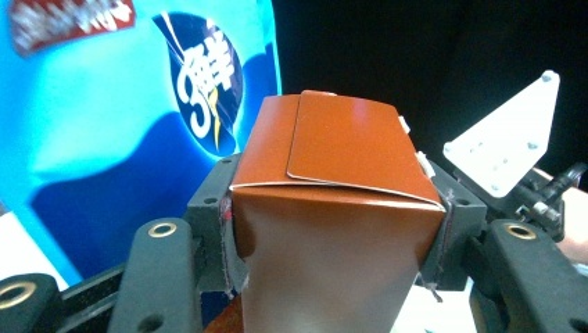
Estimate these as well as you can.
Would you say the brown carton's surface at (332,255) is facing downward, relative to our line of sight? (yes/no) yes
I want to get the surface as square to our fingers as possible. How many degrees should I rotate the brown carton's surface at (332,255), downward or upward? turn it up by 14 deg
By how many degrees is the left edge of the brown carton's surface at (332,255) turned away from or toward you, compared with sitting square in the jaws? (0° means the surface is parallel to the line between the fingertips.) away by 3 deg
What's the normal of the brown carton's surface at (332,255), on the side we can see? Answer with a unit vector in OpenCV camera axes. [-0.06, 0.52, -0.85]
